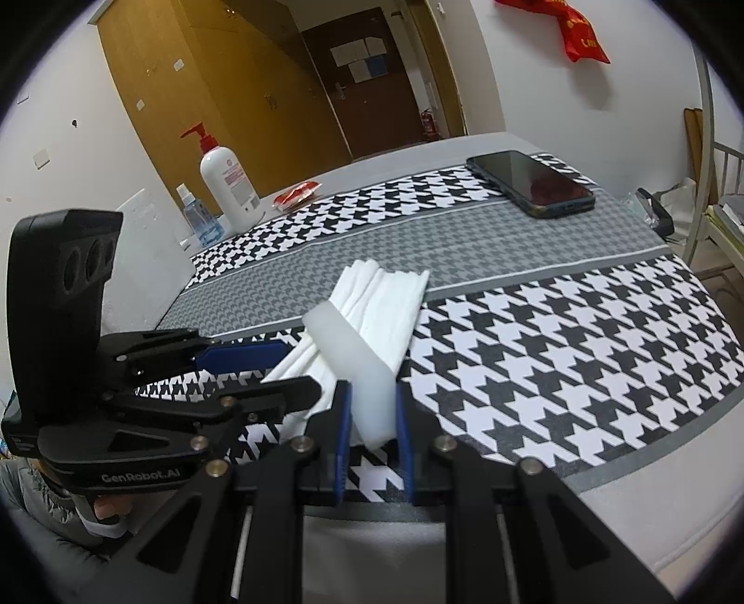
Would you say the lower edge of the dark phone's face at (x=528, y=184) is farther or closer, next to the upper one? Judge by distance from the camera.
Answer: Closer.
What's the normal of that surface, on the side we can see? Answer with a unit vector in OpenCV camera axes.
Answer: x=-0.33, y=-0.69, z=-0.65
